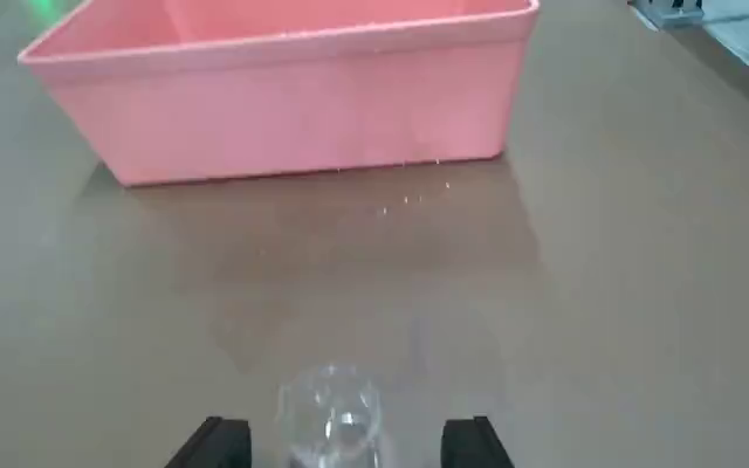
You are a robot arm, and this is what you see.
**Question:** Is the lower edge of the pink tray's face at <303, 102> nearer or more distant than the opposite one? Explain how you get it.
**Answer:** Normal (right, down, forward): (0.00, 0.74, -0.67)
Result: more distant

